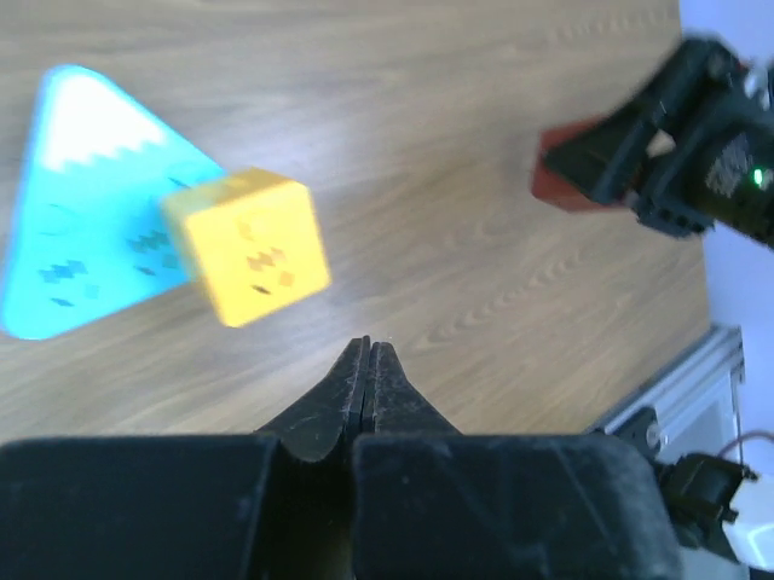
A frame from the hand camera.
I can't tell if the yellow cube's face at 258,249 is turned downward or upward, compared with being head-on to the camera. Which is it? Down.
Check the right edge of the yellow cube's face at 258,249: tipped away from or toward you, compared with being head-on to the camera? Away.
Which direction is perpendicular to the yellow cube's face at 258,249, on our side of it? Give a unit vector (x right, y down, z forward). (0.57, 0.31, -0.76)
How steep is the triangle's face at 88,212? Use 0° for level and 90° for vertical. 11°.
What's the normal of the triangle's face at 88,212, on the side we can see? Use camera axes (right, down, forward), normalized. (0.56, 0.26, -0.79)
